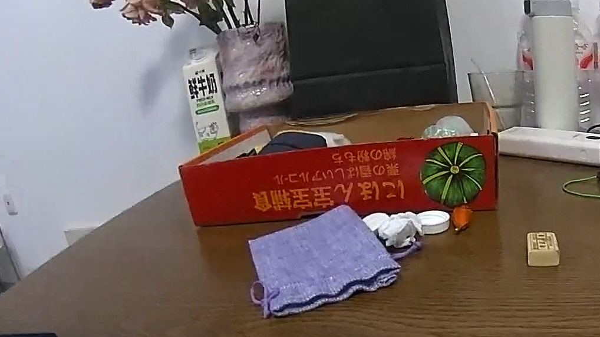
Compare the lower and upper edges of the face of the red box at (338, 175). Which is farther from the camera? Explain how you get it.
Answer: Normal (right, down, forward): x=-0.34, y=0.33, z=-0.88
Result: The lower edge.
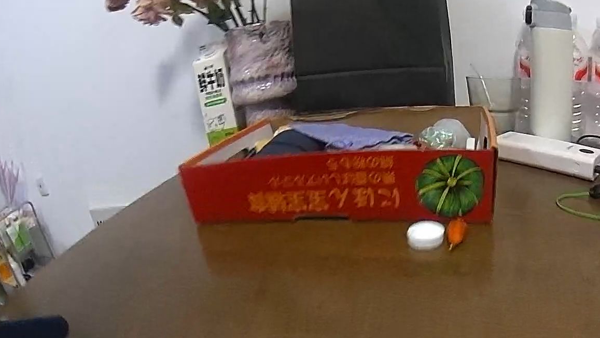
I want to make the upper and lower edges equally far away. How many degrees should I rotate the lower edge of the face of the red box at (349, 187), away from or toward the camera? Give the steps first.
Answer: Normal (right, down, forward): x=-0.37, y=0.38, z=-0.85
Result: Turn it 26° toward the camera.
